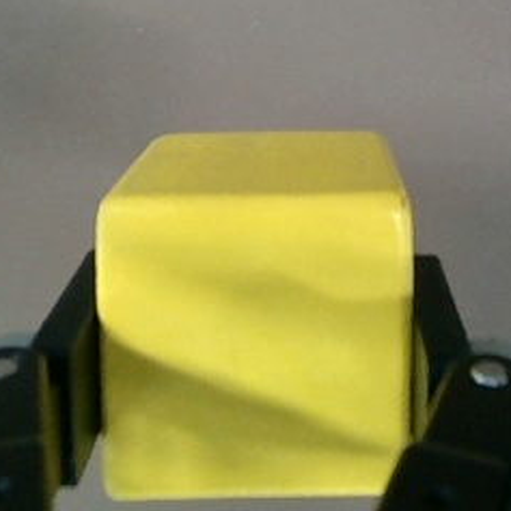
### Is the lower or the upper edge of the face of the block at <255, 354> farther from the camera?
Lower

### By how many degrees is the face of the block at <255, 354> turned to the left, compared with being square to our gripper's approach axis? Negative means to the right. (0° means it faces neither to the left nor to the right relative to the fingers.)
1

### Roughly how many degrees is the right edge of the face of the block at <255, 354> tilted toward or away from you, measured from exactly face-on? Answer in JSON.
{"direction": "toward", "degrees": 5}

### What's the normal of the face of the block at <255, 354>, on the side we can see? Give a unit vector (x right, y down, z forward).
[-0.08, 0.30, -0.95]

